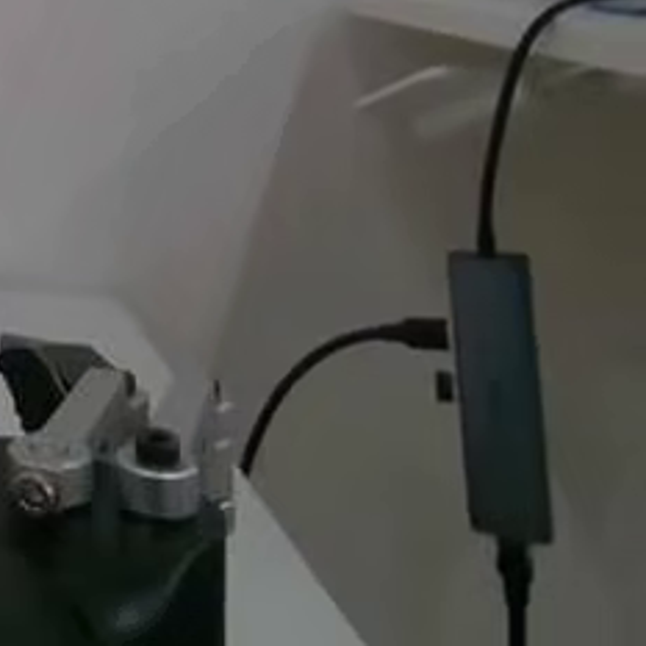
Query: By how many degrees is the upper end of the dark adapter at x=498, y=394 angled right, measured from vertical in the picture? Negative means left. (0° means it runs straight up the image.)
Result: -5
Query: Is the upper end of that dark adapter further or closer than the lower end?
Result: Closer.
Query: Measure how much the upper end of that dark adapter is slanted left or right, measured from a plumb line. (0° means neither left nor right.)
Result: 17 degrees left.
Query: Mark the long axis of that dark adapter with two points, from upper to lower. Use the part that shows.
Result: x=486, y=253 and x=511, y=544
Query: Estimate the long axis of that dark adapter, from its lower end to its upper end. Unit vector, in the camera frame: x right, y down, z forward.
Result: (-0.02, -0.99, -0.13)
